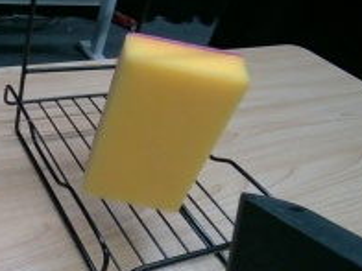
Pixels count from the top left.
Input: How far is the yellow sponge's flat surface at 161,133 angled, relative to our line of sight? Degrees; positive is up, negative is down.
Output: -35
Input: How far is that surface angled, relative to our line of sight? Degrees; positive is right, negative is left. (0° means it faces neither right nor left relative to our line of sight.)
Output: 6
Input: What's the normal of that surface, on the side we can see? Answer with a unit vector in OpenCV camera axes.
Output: (0.12, 0.58, -0.80)
